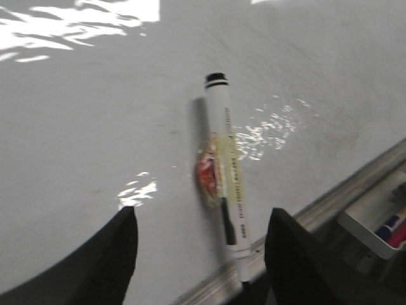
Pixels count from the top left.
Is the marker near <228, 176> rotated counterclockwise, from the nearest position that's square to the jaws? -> Yes.
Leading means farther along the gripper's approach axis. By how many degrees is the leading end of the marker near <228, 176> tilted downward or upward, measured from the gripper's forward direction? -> 57° up.
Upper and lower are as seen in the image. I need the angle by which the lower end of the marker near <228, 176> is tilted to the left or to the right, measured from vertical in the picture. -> 8° right.
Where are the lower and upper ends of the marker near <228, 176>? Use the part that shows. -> <244, 290> and <213, 73>
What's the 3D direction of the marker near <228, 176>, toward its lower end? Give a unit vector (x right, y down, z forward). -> [0.12, 0.98, -0.18]
